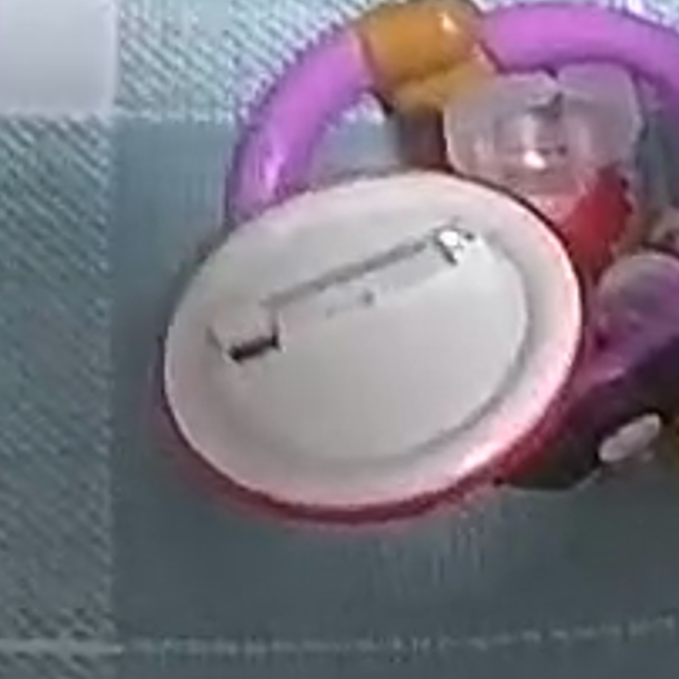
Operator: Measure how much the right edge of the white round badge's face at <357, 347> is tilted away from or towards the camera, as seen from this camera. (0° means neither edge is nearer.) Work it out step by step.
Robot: Normal (right, down, forward): [-0.12, -0.28, -0.95]
Result: Towards the camera by 6 degrees
